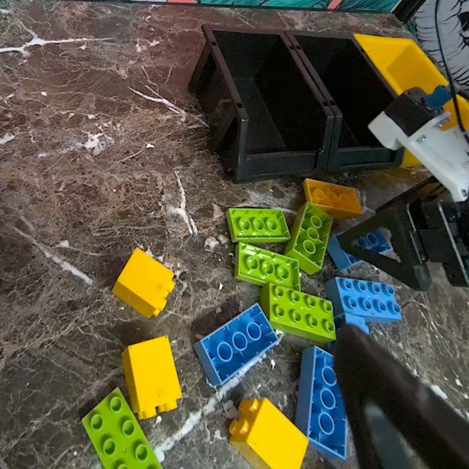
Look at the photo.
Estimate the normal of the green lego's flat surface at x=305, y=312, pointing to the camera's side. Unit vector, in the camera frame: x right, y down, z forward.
(0.43, -0.42, -0.80)

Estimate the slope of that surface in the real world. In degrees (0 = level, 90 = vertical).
2°

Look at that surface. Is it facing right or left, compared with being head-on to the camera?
right

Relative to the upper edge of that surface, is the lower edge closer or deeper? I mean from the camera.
closer

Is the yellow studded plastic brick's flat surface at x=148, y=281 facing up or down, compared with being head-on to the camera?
up

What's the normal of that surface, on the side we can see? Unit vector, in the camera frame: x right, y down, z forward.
(0.41, -0.39, -0.83)

